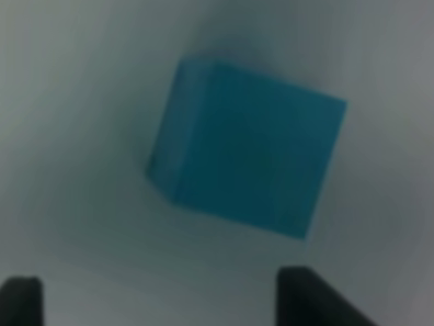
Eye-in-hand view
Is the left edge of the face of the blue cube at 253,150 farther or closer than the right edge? closer
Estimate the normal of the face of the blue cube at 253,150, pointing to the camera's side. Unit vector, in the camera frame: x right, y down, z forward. (0.29, 0.13, -0.95)
